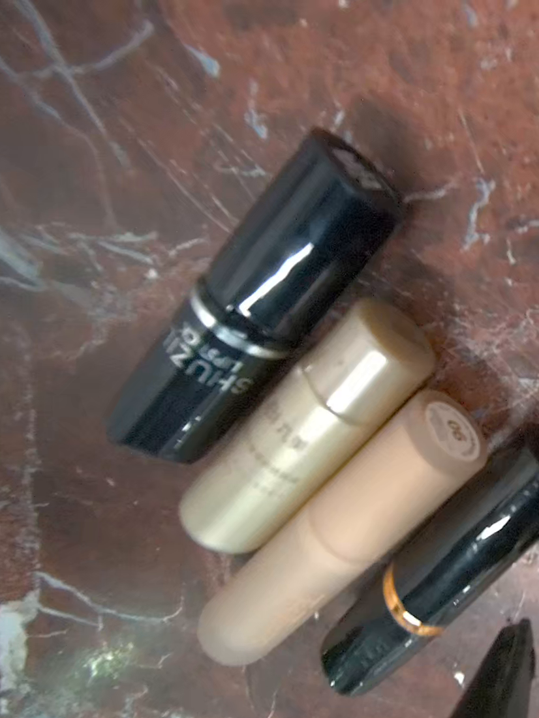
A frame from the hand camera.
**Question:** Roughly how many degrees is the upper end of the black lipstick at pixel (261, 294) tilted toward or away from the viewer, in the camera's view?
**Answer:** 34 deg toward

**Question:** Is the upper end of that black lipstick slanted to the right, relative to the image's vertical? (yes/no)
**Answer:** Yes

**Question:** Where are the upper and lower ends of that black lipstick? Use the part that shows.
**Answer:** (364, 158) and (142, 453)

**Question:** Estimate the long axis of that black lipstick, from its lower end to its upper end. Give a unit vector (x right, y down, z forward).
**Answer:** x=0.47, y=-0.67, z=-0.58

